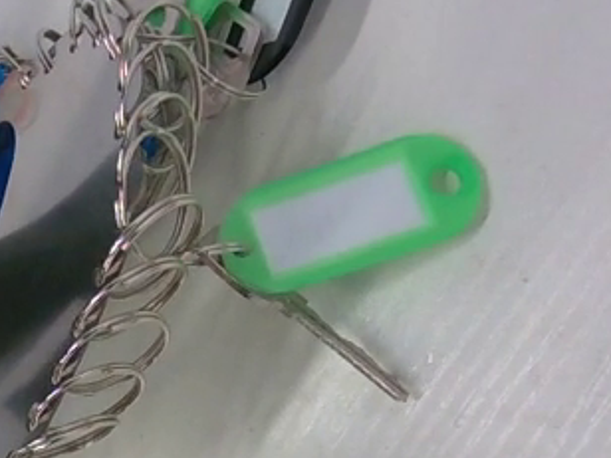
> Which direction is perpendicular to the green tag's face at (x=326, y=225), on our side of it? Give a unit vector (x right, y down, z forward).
(-0.17, -0.13, -0.98)
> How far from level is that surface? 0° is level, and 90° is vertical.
6°.
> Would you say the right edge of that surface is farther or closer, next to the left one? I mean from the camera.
Closer.
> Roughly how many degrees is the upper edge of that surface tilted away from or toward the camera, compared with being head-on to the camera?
Away from the camera by 8°.
